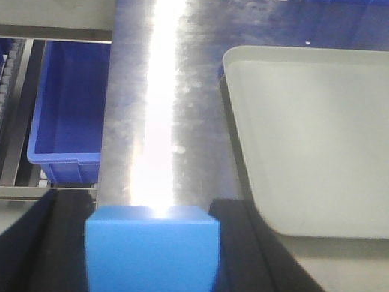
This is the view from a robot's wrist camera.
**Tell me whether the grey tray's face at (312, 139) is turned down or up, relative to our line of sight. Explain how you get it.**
Normal (right, down, forward): [0.15, -0.62, -0.77]
Result: up

